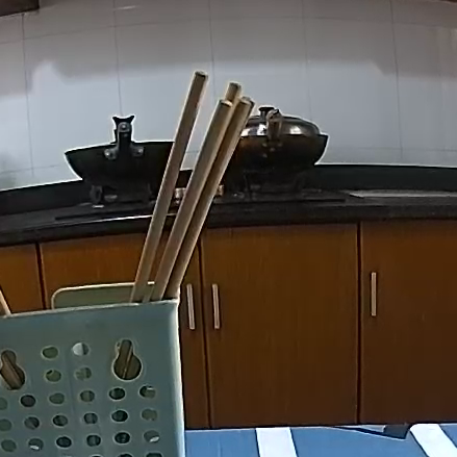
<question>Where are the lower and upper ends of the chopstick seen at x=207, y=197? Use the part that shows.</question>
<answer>x=168, y=298 and x=247, y=97</answer>
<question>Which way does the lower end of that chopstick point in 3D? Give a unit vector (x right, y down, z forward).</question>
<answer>x=-0.35, y=0.86, z=0.37</answer>
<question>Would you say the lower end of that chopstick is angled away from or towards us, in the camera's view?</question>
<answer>Away.</answer>
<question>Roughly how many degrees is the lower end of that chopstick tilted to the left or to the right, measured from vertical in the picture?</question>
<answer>Left by 22°.</answer>
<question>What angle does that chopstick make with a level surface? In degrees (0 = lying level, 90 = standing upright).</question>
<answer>60°.</answer>
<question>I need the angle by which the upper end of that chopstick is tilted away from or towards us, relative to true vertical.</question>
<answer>Towards by 20°.</answer>
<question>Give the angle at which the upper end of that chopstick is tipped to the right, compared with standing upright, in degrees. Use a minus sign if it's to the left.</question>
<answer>24</answer>
